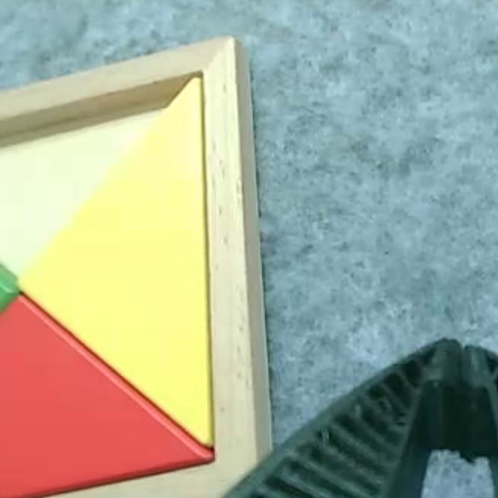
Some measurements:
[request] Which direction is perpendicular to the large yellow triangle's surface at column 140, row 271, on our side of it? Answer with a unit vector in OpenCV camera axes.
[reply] (-0.45, -0.32, -0.83)
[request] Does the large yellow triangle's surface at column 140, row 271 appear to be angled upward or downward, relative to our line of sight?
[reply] Up.
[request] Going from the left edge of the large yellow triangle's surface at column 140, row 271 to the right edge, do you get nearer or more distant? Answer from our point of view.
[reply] Nearer.
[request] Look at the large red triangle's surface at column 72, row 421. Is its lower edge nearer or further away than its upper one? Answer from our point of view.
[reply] Nearer.
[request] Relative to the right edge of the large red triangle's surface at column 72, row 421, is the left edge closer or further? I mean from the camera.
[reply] Further.
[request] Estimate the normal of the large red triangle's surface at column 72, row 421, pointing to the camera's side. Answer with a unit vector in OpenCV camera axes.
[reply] (-0.46, -0.30, -0.83)
